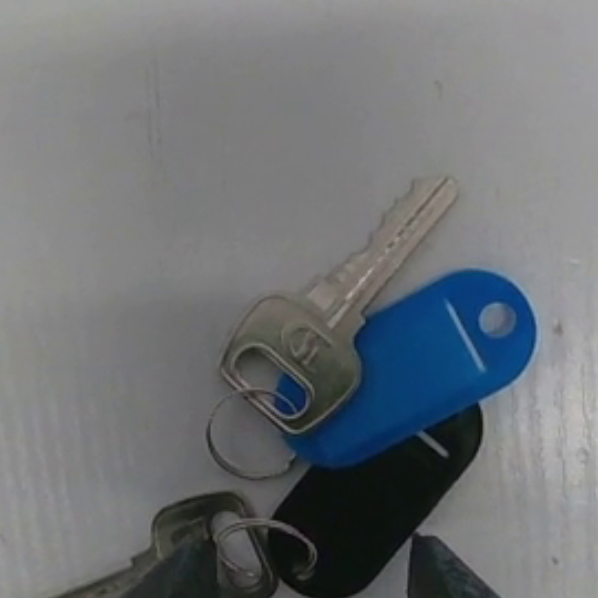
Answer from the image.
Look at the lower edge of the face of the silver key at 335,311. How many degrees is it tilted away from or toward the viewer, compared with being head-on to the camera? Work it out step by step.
Normal (right, down, forward): x=-0.14, y=-0.15, z=-0.98
Result: toward the viewer by 8°
